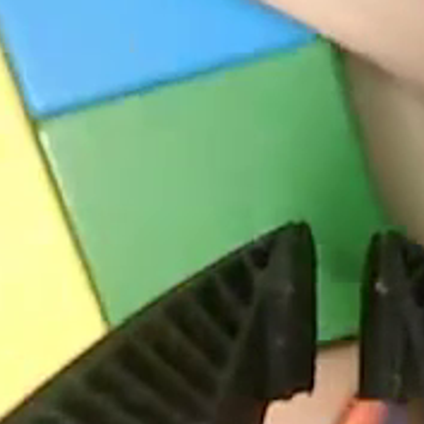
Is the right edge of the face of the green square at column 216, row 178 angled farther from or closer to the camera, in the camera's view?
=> Closer to the camera
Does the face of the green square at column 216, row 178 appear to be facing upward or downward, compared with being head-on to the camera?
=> Downward
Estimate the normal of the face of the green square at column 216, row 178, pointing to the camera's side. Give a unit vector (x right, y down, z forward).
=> (-0.14, 0.31, -0.94)
